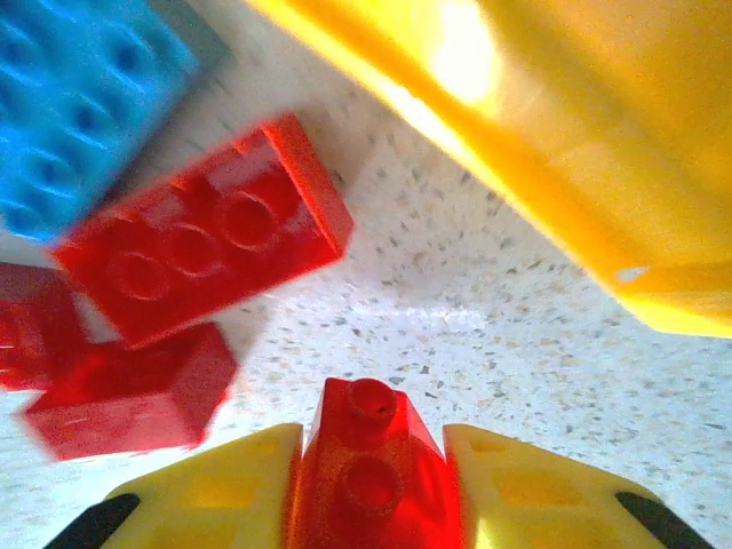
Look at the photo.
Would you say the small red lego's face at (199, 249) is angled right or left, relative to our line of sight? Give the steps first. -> Normal (right, down, forward): x=-0.15, y=0.40, z=-0.91
Result: Left.
